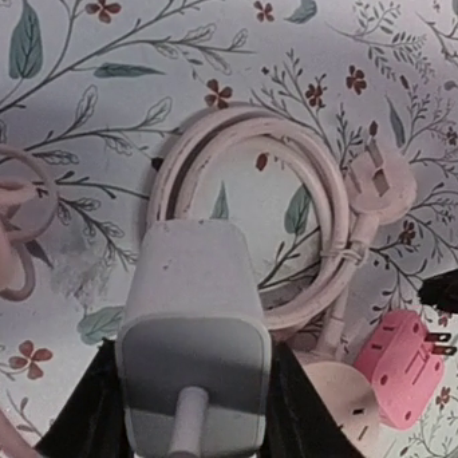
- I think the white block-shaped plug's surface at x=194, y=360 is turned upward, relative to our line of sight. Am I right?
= no
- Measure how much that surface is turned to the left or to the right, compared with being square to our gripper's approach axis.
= 0 degrees
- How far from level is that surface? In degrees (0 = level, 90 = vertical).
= 34 degrees
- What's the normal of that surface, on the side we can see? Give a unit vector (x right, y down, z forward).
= x=0.07, y=0.35, z=-0.94
